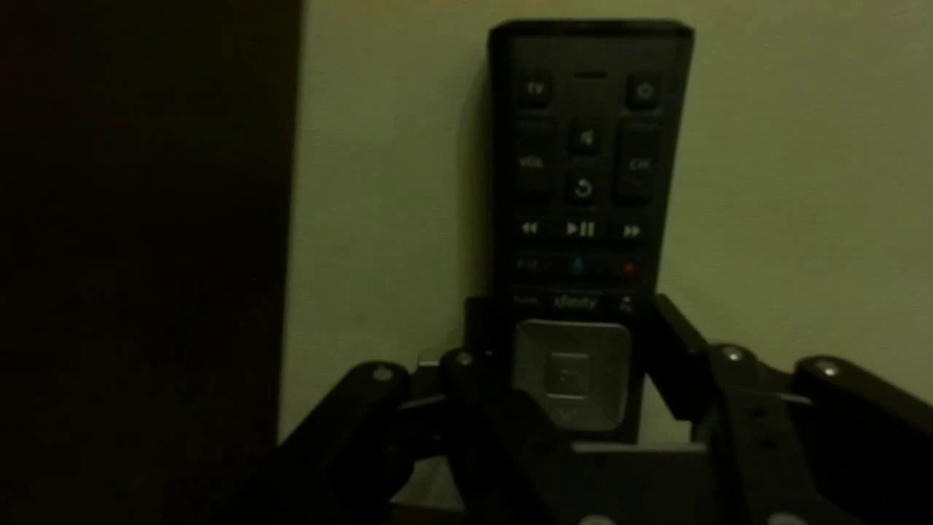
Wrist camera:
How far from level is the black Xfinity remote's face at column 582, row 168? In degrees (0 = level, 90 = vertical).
4°
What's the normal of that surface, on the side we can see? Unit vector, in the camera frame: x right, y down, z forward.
x=-0.07, y=0.29, z=-0.96
